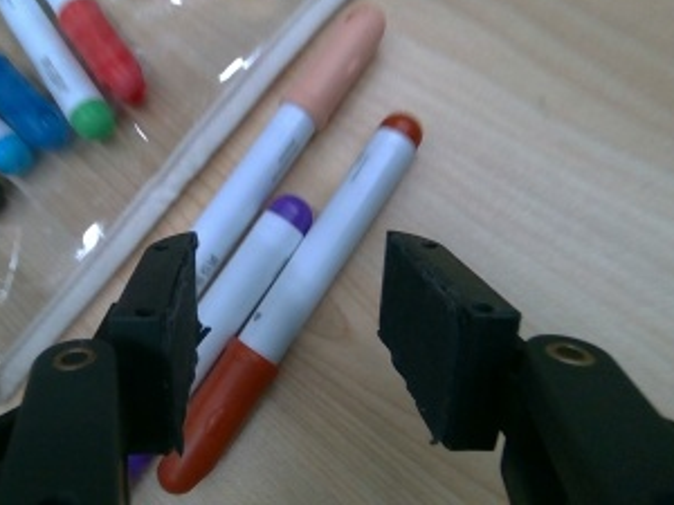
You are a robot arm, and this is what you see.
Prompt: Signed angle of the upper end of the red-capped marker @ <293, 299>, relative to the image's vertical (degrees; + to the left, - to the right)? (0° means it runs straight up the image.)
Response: -34

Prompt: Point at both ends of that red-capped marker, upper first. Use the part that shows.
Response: <414, 118> and <165, 489>

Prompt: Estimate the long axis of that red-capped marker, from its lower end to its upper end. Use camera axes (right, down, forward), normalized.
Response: (0.54, -0.82, 0.20)

